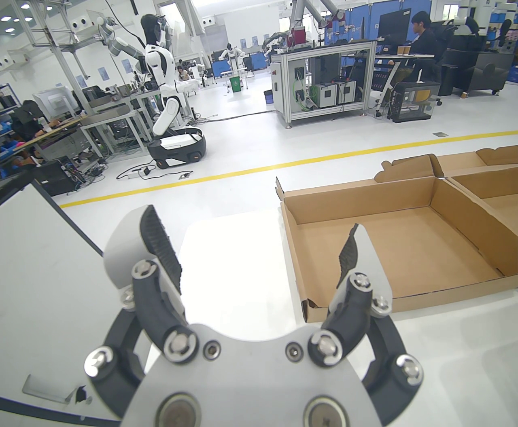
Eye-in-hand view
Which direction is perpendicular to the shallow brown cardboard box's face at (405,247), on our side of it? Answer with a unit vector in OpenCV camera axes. (-0.16, -0.77, -0.62)
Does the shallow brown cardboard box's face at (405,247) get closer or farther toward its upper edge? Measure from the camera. farther
